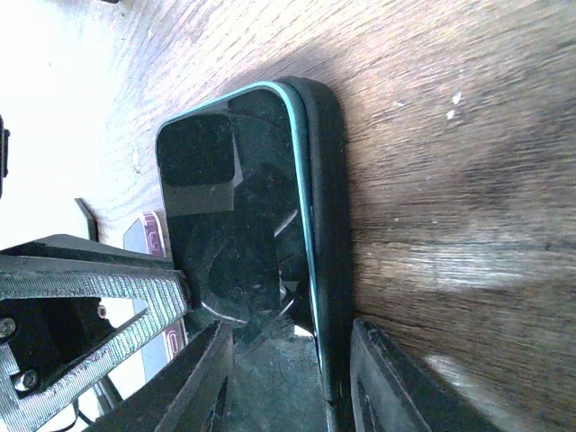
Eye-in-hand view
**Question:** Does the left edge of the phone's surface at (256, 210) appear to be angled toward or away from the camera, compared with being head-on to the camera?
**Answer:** away

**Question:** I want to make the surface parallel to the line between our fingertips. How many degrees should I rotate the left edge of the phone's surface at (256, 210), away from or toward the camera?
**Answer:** turn it 43° toward the camera

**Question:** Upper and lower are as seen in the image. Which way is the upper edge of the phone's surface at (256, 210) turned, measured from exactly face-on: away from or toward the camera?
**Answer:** toward

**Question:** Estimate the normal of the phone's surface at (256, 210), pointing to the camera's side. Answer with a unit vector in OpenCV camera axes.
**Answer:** [-0.69, 0.13, -0.71]

